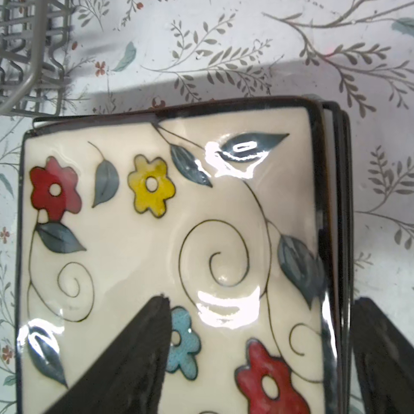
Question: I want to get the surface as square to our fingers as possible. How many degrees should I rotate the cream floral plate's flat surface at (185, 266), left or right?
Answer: Turn it right by 26 degrees

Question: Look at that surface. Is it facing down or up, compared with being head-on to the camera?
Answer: Down

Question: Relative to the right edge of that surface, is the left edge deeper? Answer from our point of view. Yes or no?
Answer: Yes

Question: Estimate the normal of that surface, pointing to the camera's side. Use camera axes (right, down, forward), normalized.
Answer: (-0.55, 0.15, -0.83)

